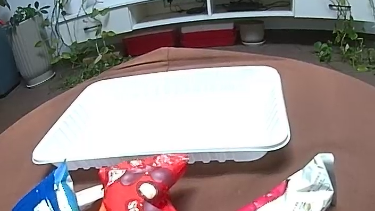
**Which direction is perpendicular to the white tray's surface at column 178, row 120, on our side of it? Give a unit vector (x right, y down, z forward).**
[-0.15, -0.88, -0.46]

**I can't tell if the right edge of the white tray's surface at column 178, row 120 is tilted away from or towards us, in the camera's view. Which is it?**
towards

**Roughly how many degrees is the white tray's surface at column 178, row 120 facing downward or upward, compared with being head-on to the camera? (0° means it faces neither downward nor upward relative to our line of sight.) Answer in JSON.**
{"direction": "up", "degrees": 60}

